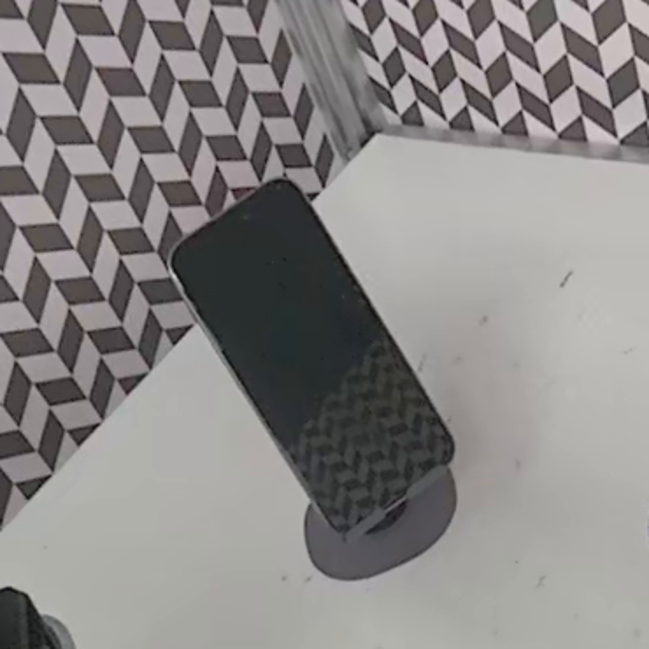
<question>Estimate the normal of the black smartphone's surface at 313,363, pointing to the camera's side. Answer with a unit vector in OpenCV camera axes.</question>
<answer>(0.26, -0.12, -0.96)</answer>
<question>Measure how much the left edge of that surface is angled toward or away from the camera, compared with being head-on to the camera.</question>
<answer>15 degrees toward the camera</answer>
